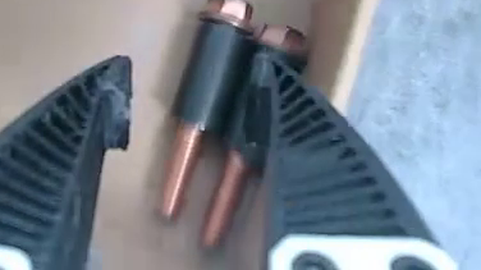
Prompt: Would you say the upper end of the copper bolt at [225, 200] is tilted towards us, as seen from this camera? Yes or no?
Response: Yes

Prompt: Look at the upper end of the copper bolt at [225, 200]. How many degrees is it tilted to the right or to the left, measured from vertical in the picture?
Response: 20° right

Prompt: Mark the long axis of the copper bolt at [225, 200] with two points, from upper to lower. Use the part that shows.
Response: [242, 154] and [207, 248]

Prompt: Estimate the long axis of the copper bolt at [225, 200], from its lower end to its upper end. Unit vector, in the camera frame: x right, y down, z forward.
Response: [0.37, -0.92, -0.11]

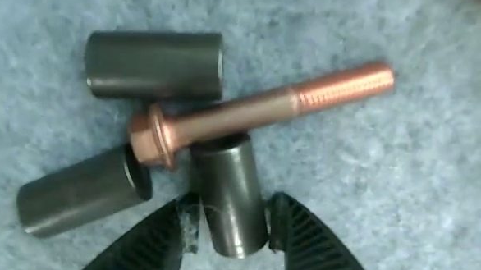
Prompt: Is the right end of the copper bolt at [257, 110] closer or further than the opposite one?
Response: Further

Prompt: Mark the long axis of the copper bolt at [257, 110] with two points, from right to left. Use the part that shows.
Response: [393, 72] and [131, 145]

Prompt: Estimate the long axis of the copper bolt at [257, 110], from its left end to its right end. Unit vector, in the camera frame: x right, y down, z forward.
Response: [0.96, -0.27, 0.09]

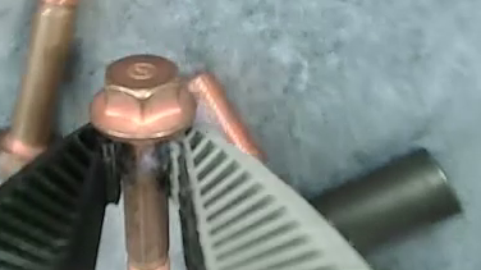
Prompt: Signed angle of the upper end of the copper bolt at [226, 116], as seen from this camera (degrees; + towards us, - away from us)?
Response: 21

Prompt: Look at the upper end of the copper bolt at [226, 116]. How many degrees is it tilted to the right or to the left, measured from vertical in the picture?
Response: 35° left

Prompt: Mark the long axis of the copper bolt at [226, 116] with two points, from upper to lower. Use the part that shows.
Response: [197, 74] and [256, 160]

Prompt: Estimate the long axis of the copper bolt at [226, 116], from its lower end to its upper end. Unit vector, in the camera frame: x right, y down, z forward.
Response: [-0.52, -0.76, -0.40]

